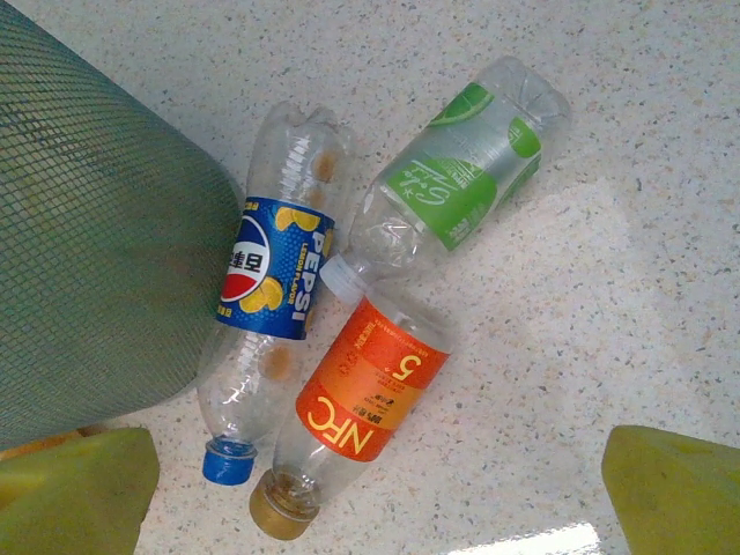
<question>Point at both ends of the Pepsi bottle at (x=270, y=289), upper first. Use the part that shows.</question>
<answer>(x=318, y=106) and (x=220, y=483)</answer>
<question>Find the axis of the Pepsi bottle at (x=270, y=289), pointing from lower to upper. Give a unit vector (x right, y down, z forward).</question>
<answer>x=0.25, y=-0.97, z=0.01</answer>
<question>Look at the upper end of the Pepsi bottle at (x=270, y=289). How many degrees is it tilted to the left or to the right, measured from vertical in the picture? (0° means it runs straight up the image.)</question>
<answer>to the right by 15 deg</answer>
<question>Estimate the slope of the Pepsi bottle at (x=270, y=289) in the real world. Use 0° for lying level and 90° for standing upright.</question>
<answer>2 deg</answer>
